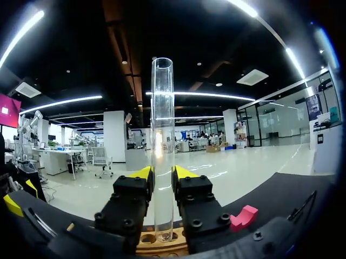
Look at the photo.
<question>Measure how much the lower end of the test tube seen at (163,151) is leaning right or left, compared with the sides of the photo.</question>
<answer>0 degrees.</answer>
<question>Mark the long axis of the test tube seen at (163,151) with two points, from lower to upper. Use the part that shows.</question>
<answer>(164,242) and (163,57)</answer>
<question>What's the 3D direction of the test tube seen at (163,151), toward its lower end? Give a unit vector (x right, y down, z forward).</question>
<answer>[0.01, 1.00, -0.07]</answer>
